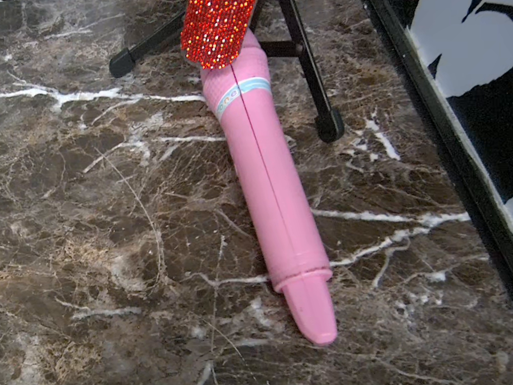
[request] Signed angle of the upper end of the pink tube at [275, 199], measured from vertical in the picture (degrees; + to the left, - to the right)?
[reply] 18
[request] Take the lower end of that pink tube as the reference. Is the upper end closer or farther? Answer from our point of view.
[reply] farther
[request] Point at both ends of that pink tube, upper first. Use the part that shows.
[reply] [226, 47] and [322, 344]
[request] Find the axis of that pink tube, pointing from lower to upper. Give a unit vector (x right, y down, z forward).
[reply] [-0.31, -0.84, 0.45]
